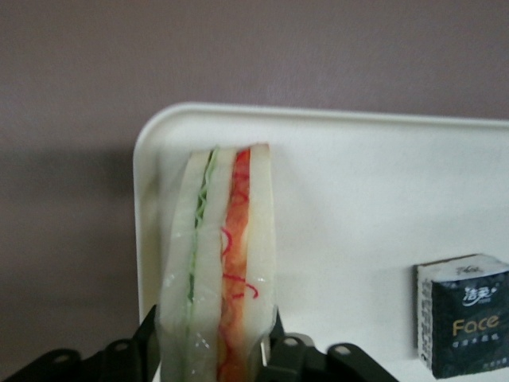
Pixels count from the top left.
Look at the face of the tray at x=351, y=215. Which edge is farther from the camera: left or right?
the right edge
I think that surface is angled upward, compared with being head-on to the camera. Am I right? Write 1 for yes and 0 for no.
0
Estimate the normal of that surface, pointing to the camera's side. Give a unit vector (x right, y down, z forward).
(0.07, 0.17, -0.98)
